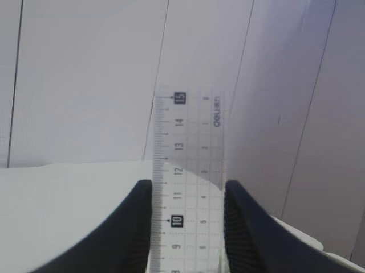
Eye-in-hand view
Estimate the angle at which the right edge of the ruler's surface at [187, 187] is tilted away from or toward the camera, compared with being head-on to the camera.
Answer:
Away by 5 deg.
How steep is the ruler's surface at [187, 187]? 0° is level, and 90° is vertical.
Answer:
78 deg.
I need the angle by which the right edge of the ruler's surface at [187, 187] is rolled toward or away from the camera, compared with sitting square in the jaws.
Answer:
Away by 4 deg.
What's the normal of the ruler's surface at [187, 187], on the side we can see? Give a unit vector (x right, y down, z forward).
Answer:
x=0.06, y=-0.03, z=-1.00
